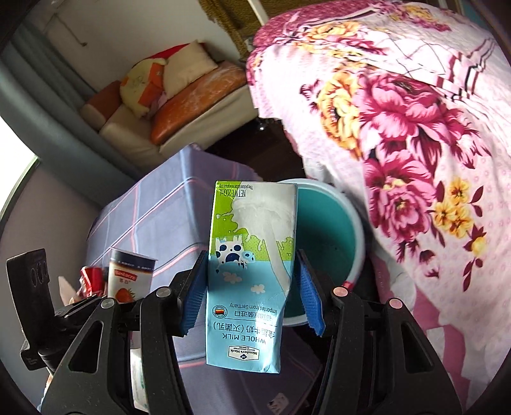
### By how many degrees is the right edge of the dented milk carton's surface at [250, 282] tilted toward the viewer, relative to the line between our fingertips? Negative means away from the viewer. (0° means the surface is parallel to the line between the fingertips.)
9

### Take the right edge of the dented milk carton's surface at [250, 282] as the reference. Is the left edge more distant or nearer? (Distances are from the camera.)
More distant.

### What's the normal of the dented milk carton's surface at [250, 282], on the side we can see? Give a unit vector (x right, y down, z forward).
x=-0.13, y=-0.23, z=-0.97

